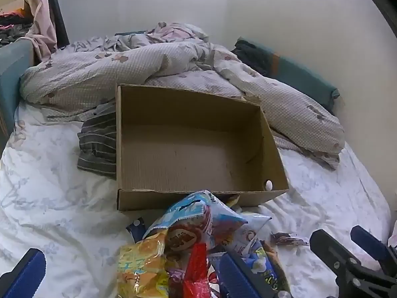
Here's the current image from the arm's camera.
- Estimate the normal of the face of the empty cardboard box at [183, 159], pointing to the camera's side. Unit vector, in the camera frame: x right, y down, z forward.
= (0.36, -0.54, -0.76)
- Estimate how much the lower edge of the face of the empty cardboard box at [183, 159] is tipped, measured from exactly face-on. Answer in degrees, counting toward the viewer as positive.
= 31
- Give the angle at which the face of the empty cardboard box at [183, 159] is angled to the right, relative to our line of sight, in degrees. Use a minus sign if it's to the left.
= 21
